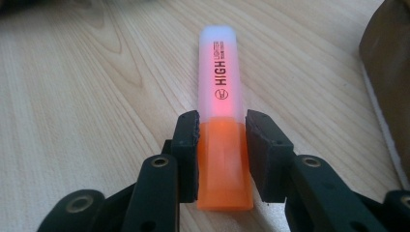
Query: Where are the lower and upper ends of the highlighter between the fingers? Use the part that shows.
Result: (225,210) and (216,25)
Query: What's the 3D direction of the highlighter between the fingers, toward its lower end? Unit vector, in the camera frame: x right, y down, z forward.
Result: (0.00, 0.87, -0.49)
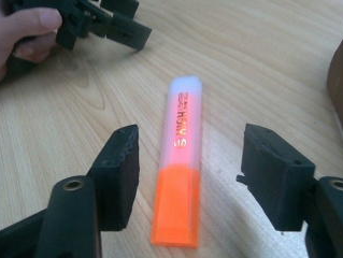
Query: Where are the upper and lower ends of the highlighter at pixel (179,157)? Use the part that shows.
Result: (184,76) and (174,246)
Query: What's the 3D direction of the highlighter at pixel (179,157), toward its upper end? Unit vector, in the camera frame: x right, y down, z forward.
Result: (0.07, -0.81, 0.58)
